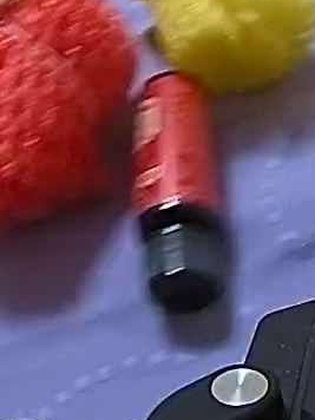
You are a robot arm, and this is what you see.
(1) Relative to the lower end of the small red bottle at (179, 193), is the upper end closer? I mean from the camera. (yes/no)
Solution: No
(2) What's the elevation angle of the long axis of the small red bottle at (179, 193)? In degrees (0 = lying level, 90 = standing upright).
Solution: 5 deg
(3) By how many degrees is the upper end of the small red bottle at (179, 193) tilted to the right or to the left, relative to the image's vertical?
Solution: Left by 4 deg
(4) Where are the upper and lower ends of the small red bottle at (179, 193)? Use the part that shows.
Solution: (172, 71) and (191, 315)
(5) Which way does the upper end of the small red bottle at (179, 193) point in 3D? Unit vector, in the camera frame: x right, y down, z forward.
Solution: [-0.04, -0.84, 0.54]
